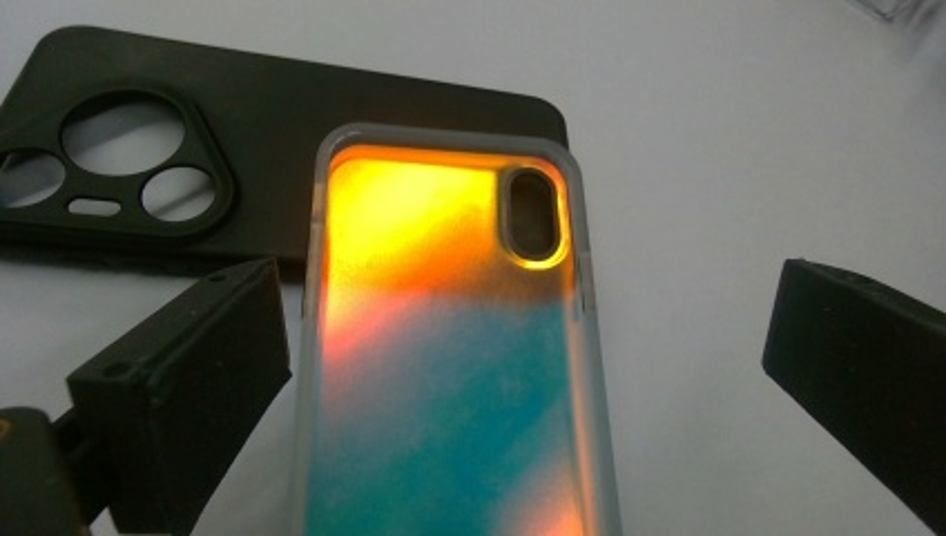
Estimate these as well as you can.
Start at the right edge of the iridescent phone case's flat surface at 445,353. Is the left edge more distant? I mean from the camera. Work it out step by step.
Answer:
Normal (right, down, forward): [0.21, -0.35, -0.91]
Result: No.
